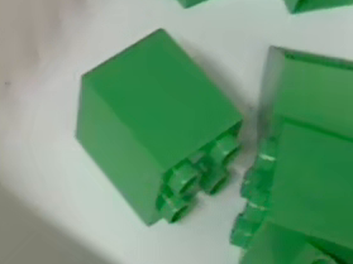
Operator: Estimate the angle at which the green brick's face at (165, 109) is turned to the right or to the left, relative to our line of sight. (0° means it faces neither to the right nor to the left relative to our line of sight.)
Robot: 10 deg right.
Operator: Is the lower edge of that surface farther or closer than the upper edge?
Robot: Closer.
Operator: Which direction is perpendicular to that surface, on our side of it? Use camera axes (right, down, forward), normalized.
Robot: (0.15, -0.55, -0.82)
